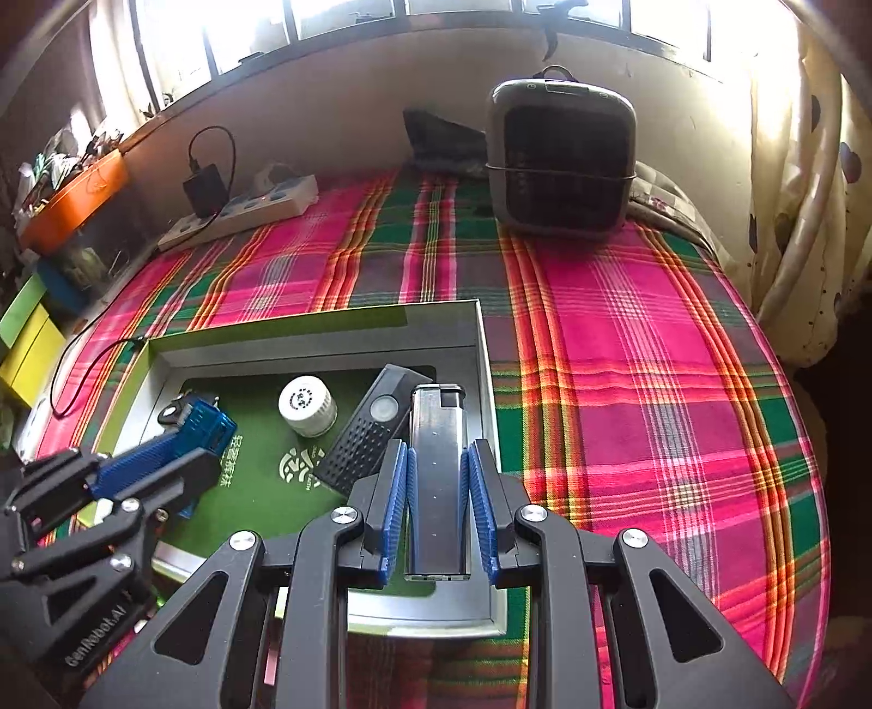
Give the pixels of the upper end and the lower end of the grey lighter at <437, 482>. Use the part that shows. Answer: <436, 383> and <437, 579>
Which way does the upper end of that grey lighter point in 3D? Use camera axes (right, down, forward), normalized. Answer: (0.00, -0.75, 0.66)
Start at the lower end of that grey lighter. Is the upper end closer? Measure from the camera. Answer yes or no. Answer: no
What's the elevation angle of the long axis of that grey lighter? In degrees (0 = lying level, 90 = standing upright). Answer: 2°
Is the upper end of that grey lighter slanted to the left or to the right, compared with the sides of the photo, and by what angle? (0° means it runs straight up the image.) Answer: 0°
